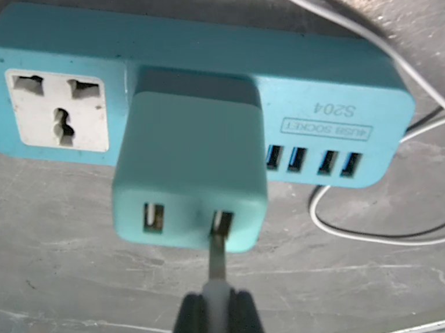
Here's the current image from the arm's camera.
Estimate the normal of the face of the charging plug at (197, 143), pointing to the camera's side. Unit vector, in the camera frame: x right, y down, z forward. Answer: x=0.14, y=-0.60, z=-0.79
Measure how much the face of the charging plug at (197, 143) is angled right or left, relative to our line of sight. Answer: right by 7°
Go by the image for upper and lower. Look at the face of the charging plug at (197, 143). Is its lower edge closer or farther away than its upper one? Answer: closer
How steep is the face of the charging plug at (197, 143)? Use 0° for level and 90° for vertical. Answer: 83°
